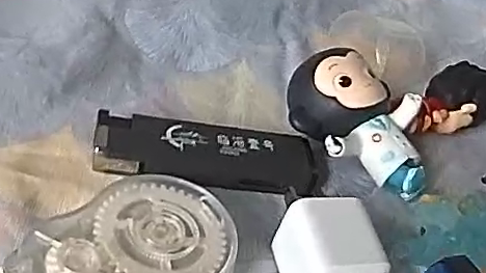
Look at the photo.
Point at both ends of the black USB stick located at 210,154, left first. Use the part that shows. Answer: 93,136 and 327,172
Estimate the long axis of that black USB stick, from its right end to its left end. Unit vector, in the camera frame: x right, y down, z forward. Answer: (-0.96, -0.15, -0.23)
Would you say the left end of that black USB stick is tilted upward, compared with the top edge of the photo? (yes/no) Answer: Yes
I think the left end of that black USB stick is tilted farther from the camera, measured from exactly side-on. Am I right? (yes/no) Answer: No
